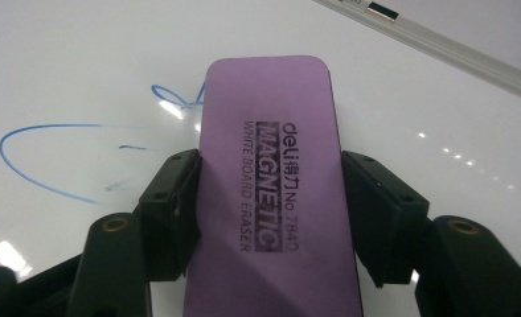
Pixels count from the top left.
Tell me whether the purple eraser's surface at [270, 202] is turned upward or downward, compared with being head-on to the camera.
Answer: upward
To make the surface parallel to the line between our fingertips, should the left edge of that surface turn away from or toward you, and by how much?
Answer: turn it toward me by 5 degrees
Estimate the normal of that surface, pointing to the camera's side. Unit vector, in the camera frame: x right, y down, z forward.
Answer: (-0.02, -0.37, -0.93)
